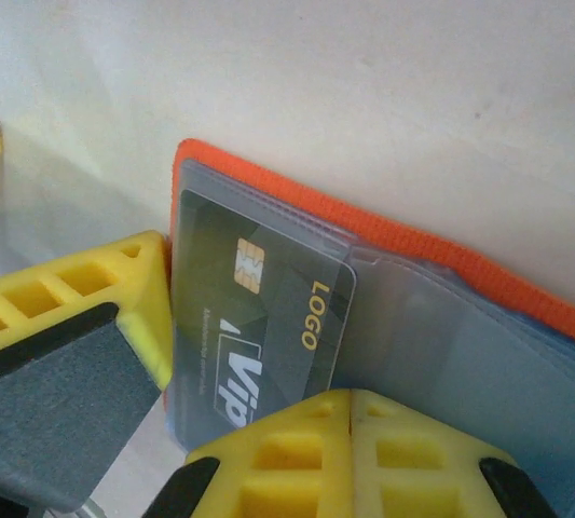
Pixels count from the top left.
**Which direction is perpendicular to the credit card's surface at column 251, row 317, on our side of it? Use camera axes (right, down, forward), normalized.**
(-0.62, 0.25, -0.74)

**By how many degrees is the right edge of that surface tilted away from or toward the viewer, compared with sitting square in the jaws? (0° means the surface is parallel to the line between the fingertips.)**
31 deg toward

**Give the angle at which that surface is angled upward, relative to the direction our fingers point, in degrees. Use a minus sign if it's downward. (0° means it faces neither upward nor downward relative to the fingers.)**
9

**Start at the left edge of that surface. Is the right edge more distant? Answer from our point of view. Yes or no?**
no

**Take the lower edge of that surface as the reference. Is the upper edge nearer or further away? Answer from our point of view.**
nearer

